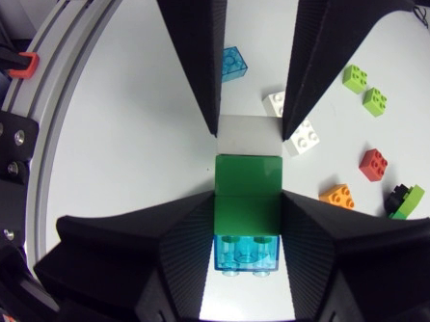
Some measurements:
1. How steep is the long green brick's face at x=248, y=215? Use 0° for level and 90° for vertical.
16 degrees
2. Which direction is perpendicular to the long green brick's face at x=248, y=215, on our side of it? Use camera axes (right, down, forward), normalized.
x=-0.13, y=-0.09, z=-0.99
